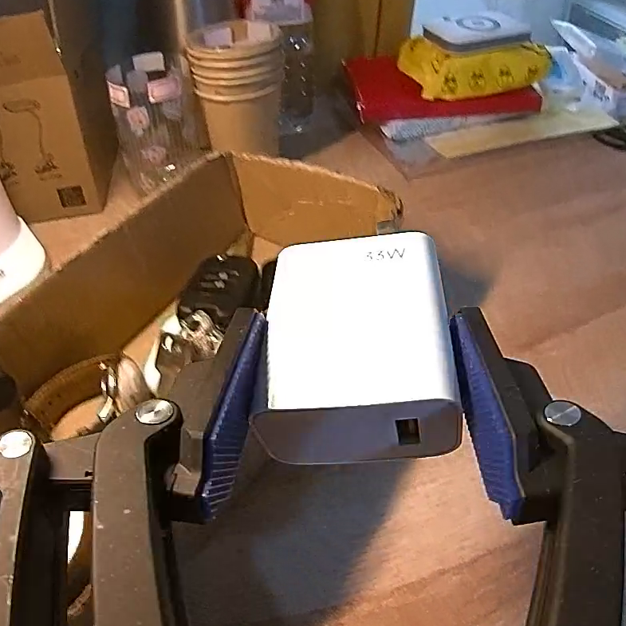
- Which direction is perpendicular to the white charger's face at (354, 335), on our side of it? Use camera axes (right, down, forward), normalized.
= [-0.21, -0.62, -0.75]
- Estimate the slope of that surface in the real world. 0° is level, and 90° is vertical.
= 9 degrees
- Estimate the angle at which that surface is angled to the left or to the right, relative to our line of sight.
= left by 11 degrees
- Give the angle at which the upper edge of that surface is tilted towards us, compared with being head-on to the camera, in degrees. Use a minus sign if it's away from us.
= -36
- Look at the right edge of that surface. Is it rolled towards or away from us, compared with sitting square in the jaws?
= towards
